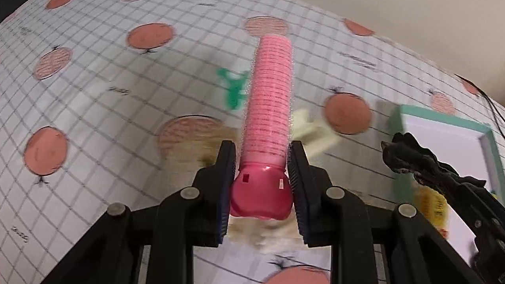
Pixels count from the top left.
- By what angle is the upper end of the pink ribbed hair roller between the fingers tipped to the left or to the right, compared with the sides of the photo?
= Right by 5 degrees
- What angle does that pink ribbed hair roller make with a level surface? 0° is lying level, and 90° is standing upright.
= 6 degrees
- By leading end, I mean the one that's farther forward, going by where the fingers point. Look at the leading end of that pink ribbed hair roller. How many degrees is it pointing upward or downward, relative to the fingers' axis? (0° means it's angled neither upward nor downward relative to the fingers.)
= Up by 40 degrees
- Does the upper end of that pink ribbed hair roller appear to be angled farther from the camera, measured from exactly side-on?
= Yes
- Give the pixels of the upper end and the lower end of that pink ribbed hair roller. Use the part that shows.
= (275, 34) and (259, 218)
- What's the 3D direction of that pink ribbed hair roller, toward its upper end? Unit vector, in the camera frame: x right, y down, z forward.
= (0.11, -0.93, 0.36)
